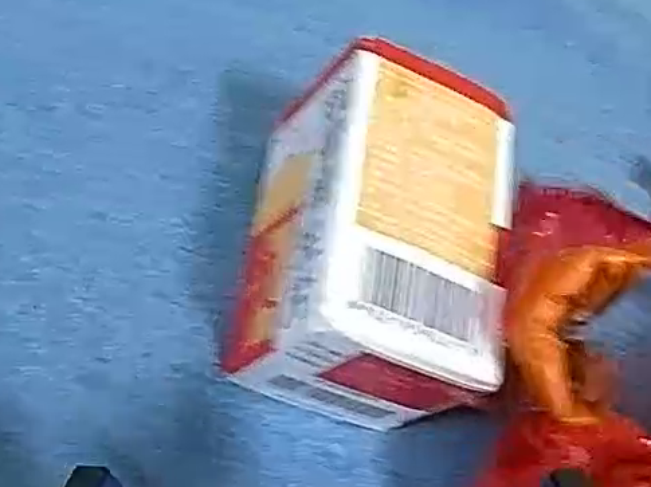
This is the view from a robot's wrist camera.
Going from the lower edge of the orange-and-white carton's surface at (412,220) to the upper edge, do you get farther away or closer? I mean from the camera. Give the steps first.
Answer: Normal (right, down, forward): [0.43, -0.41, -0.80]
Result: Farther away
